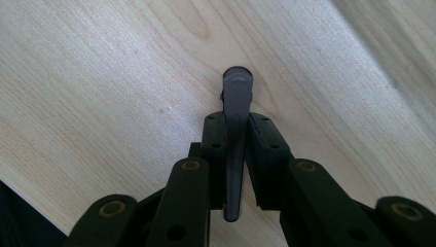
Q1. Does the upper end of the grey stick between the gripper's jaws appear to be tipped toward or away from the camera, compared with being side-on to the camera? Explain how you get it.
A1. Ends: upper (237, 66); lower (233, 222)
Axis, lower to upper (right, down, forward): (0.00, -0.97, -0.26)
Result: toward

